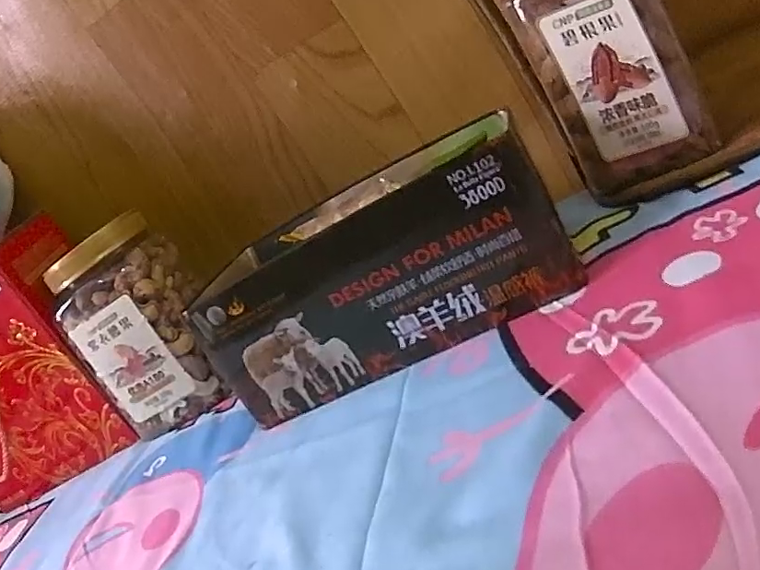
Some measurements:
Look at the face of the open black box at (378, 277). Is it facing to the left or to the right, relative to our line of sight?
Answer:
Left
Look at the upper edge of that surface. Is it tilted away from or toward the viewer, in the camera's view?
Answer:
Toward
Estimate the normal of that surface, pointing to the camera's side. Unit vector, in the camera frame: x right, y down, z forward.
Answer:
(-0.15, 0.34, -0.93)
